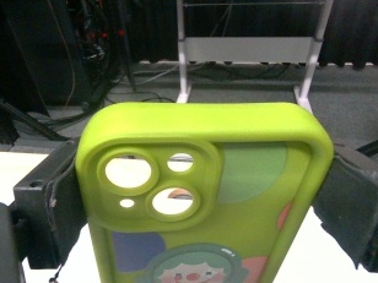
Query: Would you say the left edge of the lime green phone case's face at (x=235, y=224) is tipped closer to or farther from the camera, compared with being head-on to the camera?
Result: closer
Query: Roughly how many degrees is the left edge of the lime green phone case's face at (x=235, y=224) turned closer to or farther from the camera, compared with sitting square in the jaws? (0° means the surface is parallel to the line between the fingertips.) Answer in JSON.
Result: {"direction": "closer", "degrees": 4}
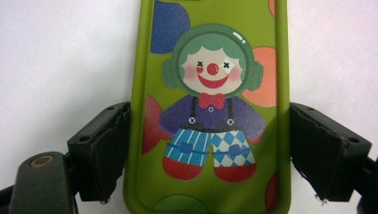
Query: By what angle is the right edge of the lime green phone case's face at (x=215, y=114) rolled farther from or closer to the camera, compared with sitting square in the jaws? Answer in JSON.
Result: {"direction": "closer", "degrees": 1}
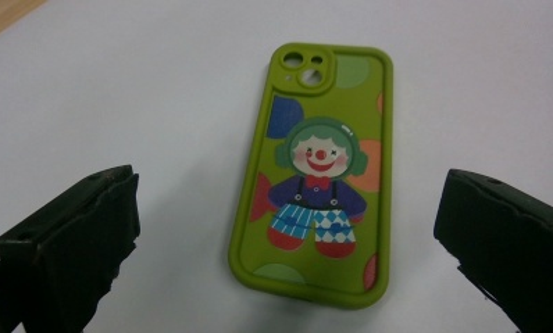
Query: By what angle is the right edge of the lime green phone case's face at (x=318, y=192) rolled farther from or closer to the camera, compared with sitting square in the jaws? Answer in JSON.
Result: {"direction": "closer", "degrees": 6}
